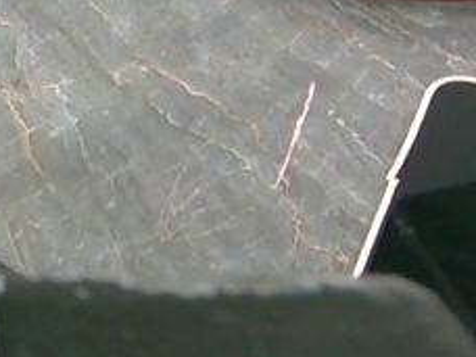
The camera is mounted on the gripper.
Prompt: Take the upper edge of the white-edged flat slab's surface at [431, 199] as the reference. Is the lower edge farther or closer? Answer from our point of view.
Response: closer

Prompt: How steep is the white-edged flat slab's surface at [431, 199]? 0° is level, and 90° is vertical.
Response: 2°

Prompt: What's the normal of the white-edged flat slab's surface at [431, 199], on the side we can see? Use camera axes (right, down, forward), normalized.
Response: (-0.09, -0.53, -0.84)

